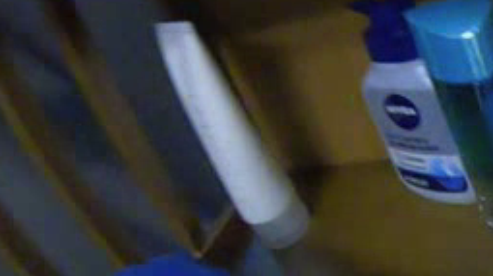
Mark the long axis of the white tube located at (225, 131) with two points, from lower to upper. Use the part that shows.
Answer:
(295, 242) and (168, 18)
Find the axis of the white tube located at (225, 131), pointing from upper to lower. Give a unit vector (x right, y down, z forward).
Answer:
[0.45, 0.81, 0.38]
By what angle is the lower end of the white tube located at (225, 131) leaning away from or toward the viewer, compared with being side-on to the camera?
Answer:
22 degrees away from the viewer
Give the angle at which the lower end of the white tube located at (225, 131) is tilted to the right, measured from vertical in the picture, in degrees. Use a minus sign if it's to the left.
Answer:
30
